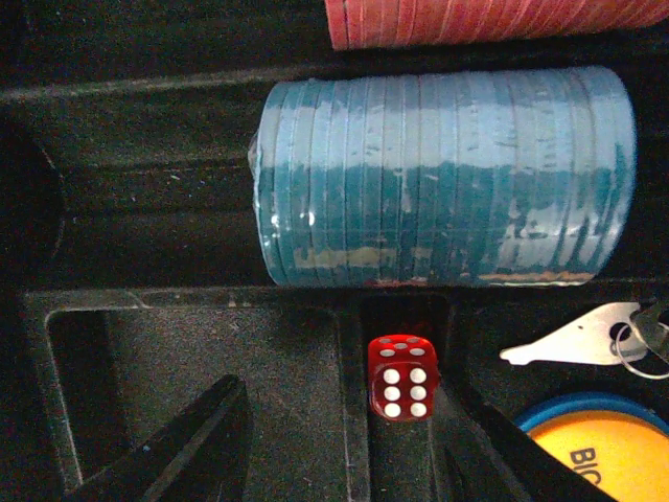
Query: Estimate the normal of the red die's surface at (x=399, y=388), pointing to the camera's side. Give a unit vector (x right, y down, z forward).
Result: x=-0.17, y=0.21, z=-0.96
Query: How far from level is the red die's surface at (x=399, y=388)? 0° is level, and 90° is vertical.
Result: 5°
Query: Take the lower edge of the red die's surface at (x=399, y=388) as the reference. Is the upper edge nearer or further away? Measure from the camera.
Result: nearer
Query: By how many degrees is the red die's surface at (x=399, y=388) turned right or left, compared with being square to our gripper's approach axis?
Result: 9° left
